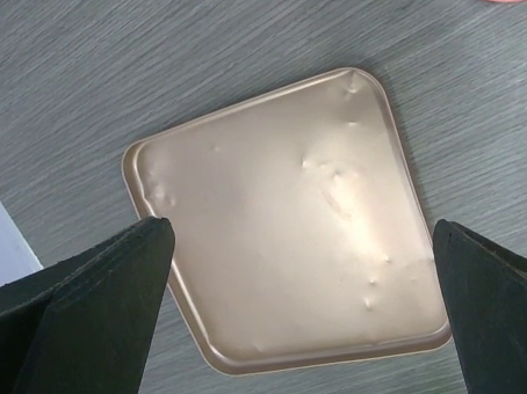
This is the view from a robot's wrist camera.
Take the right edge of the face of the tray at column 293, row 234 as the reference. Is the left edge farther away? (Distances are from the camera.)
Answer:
yes
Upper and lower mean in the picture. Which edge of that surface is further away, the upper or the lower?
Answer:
lower
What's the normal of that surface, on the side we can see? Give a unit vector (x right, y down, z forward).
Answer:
(-0.35, 0.34, -0.87)
